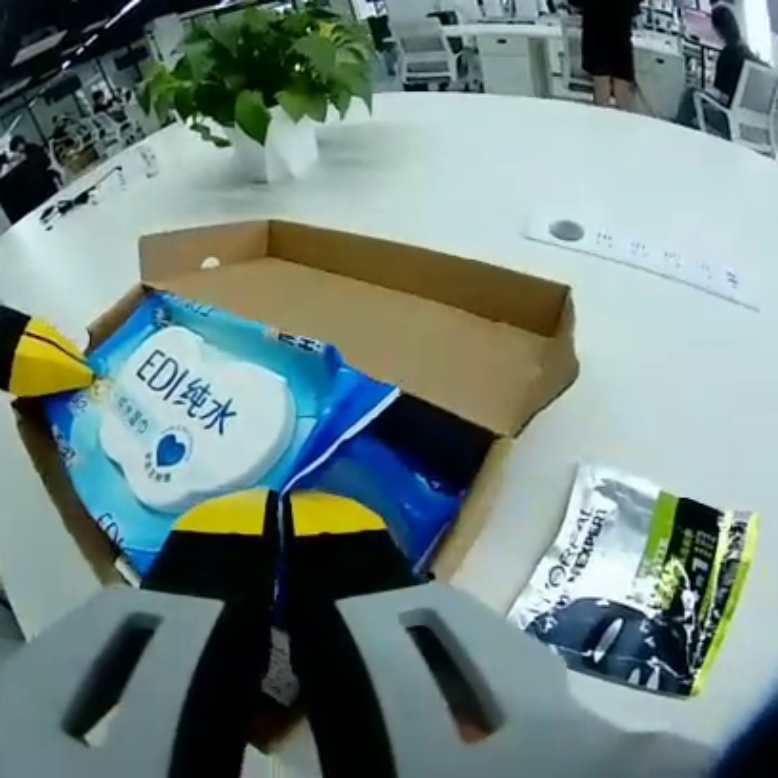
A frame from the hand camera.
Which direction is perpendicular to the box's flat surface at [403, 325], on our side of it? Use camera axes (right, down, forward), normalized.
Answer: x=0.15, y=-0.86, z=-0.48
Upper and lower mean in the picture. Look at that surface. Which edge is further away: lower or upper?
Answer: The upper edge.
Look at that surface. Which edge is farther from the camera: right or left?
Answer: The right edge.
